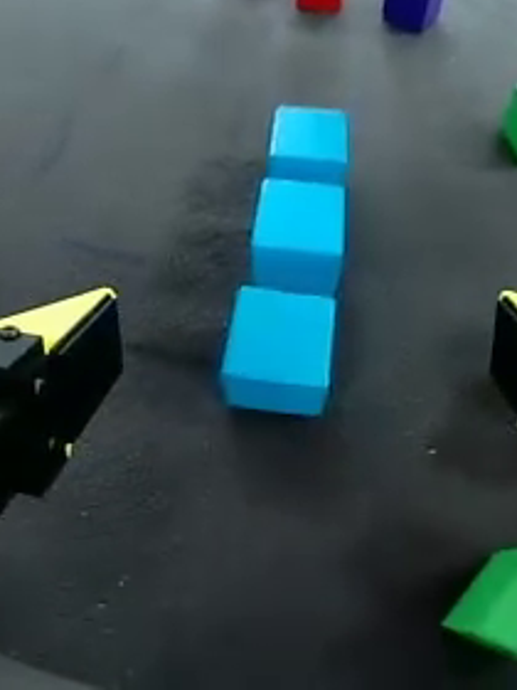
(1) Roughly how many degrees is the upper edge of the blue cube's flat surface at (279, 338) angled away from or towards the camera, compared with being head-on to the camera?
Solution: Away by 25°.
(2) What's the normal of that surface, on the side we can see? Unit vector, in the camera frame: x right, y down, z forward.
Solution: [-0.01, -0.41, -0.91]
